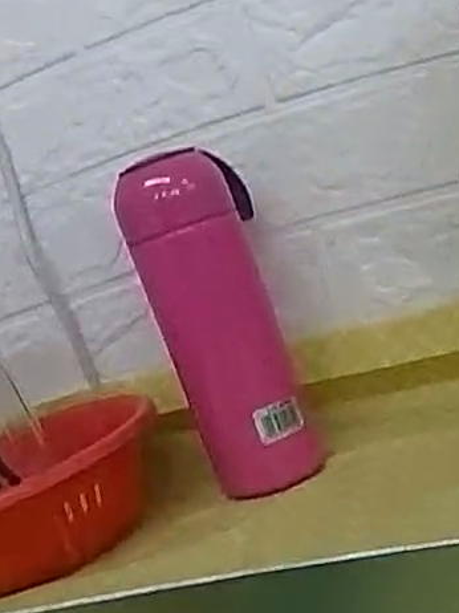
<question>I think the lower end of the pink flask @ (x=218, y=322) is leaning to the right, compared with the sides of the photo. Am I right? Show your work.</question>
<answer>Ends: lower (x=273, y=492); upper (x=160, y=153)
Result: Yep</answer>
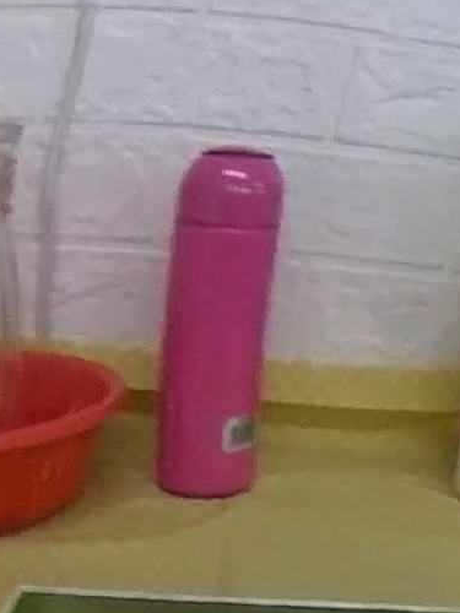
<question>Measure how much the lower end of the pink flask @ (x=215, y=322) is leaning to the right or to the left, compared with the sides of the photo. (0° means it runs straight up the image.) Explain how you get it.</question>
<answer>Ends: lower (x=208, y=498); upper (x=234, y=147)
Result: Left by 4°</answer>
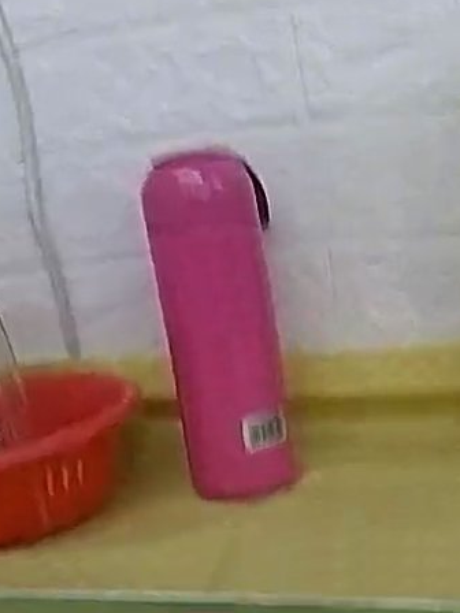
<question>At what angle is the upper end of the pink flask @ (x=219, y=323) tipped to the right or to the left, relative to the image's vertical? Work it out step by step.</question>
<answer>Ends: upper (x=191, y=150); lower (x=243, y=498)
Result: Left by 8°</answer>
